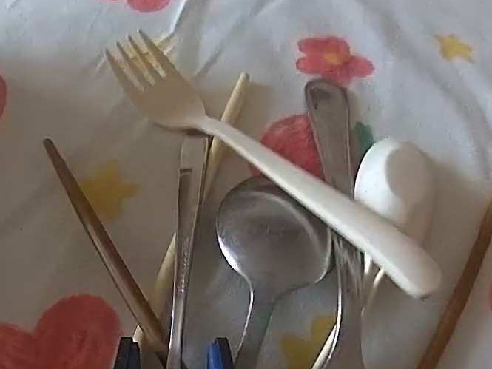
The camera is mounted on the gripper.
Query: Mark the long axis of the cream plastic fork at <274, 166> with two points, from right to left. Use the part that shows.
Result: <436, 288> and <101, 57>
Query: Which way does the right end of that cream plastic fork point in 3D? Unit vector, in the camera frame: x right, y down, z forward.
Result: x=0.70, y=0.51, z=-0.50
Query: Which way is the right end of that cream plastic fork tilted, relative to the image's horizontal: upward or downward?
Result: downward
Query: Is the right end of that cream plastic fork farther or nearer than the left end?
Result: nearer
